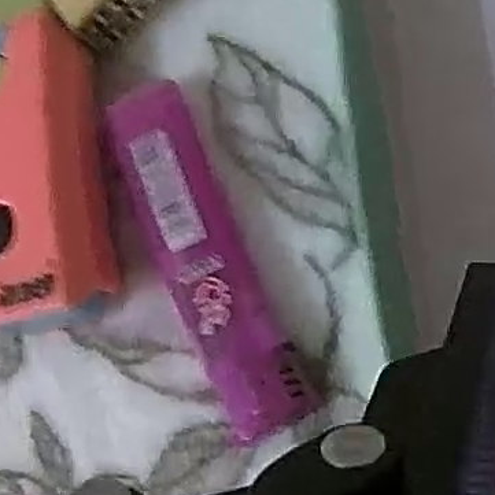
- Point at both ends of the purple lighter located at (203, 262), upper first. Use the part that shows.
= (134, 90) and (284, 428)
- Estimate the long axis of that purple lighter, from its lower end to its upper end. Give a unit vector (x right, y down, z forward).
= [-0.40, -0.87, 0.28]
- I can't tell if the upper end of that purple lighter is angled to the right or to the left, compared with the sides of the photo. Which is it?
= to the left
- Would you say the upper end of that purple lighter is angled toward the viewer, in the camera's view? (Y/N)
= N
